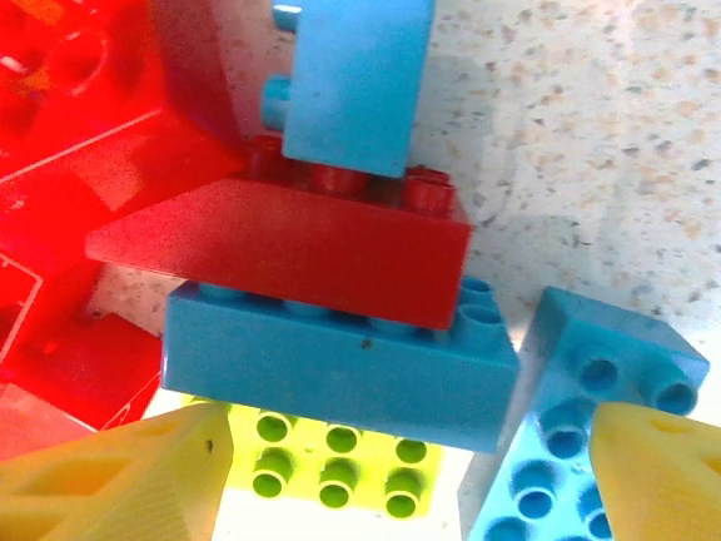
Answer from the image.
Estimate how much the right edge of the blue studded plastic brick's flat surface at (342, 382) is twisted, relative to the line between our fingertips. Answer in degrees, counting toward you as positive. 1
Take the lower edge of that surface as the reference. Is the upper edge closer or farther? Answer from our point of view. closer
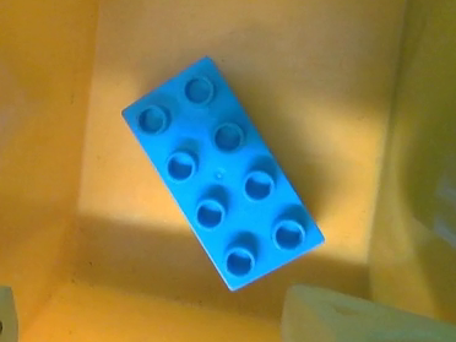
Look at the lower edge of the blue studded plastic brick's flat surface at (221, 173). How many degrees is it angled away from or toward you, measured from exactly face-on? away by 4 deg
